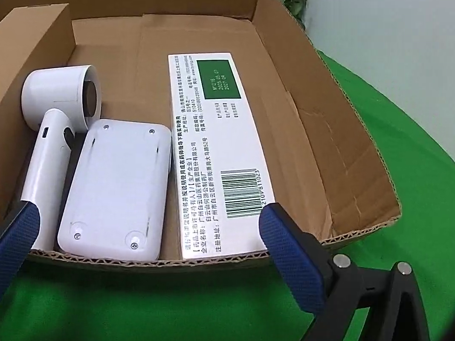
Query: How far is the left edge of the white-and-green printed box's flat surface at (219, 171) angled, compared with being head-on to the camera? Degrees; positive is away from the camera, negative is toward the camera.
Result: -9
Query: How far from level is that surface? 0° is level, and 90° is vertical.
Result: 15 degrees.
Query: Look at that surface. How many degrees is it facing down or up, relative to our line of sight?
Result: 30 degrees up.
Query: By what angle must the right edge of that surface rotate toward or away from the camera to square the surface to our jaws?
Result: Turn it 5 degrees away from the camera.
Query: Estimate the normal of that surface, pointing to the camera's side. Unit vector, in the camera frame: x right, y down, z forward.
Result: [0.16, -0.51, -0.85]
